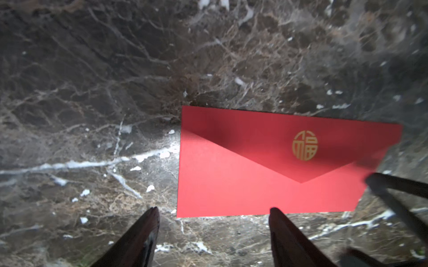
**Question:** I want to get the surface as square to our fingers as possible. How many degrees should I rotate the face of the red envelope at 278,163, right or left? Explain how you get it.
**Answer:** Normal (right, down, forward): [0.15, 0.39, -0.91]
Fingers: [-0.02, -0.47, 0.88]
Result: Turn it left by 7 degrees

